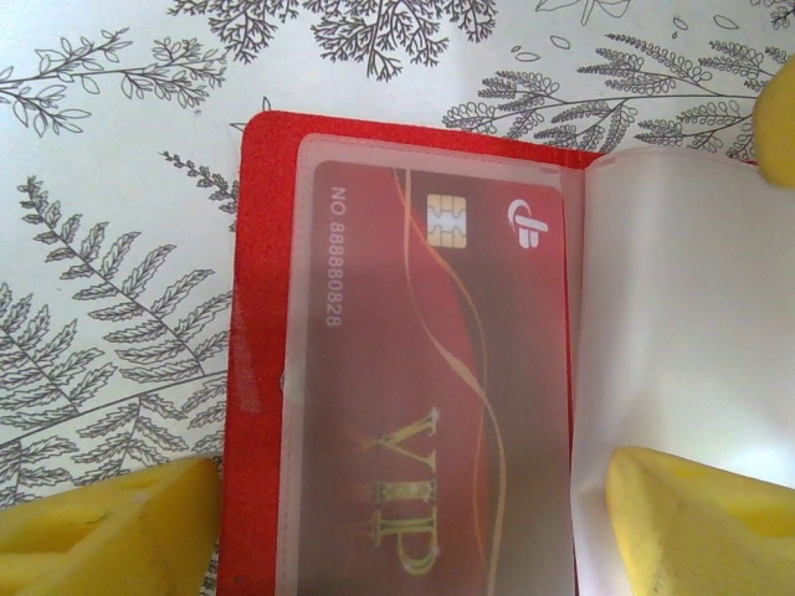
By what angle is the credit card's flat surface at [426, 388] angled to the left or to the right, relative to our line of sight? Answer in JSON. {"direction": "right", "degrees": 14}
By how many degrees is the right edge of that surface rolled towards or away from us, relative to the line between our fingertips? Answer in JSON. {"direction": "away", "degrees": 12}
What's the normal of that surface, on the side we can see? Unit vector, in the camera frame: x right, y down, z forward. (0.18, -0.15, -0.97)
